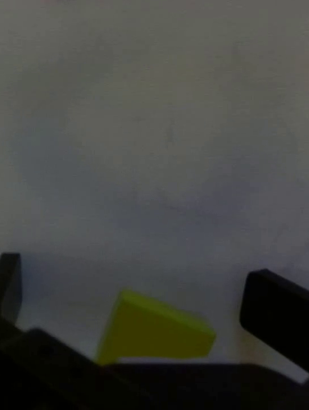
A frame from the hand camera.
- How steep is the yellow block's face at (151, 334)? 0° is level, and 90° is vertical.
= 6°.
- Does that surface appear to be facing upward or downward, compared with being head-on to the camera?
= Down.
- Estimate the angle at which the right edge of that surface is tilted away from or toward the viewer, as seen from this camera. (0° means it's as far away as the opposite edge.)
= 0°.
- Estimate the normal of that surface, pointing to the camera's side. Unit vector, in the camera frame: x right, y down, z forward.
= x=0.03, y=0.10, z=-0.99
